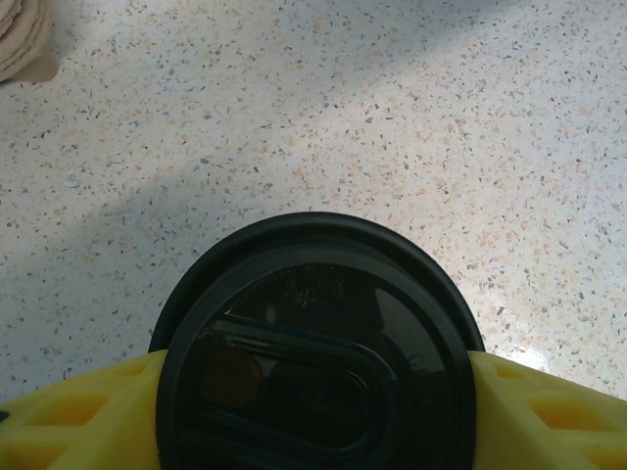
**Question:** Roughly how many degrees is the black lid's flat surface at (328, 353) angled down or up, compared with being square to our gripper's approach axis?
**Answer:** 35° up.

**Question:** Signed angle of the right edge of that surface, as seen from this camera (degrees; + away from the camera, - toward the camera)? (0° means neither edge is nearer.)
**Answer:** 5

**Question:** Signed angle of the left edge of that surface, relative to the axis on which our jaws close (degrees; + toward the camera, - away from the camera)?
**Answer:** 4

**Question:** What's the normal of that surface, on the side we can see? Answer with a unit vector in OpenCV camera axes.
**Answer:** x=0.05, y=-0.13, z=-0.99

